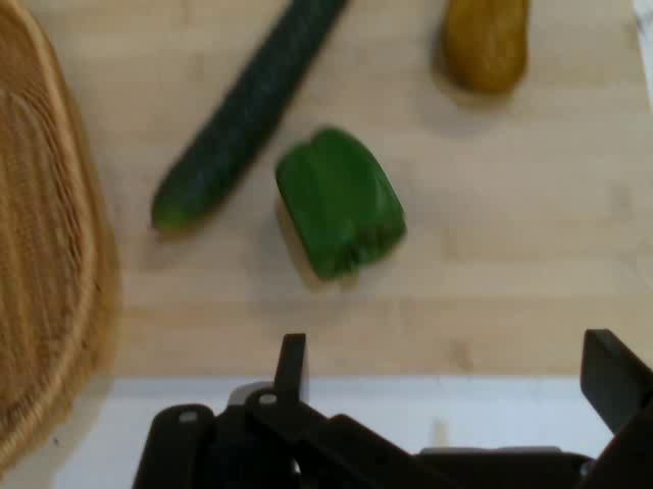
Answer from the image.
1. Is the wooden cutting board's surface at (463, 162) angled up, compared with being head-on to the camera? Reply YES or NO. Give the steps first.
Normal (right, down, forward): x=-0.13, y=-0.28, z=-0.95
Result: YES
